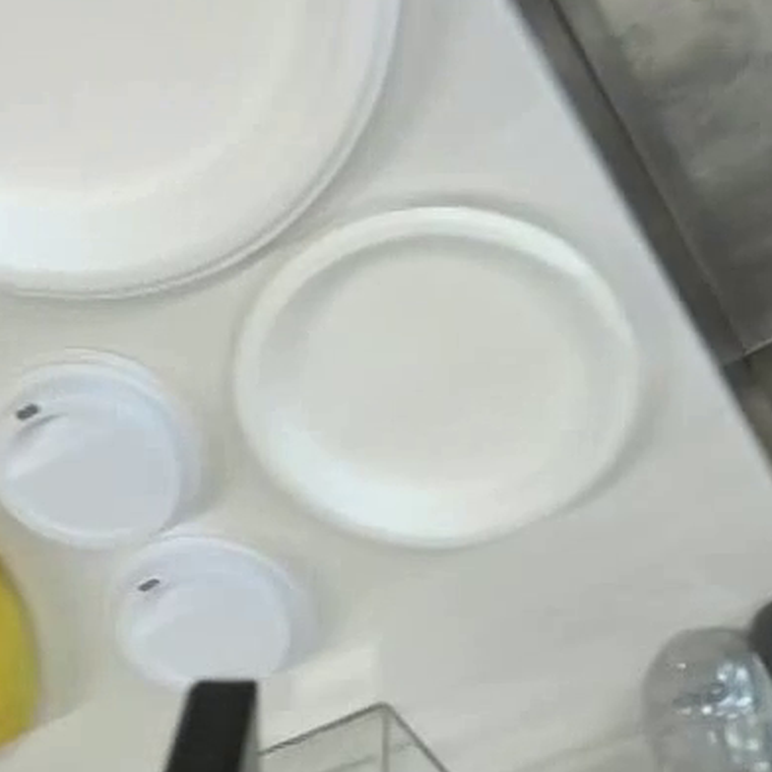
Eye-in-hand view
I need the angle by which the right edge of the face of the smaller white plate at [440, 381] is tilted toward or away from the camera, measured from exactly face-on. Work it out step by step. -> Normal (right, down, forward): x=-0.03, y=0.55, z=-0.84
Result: 0°
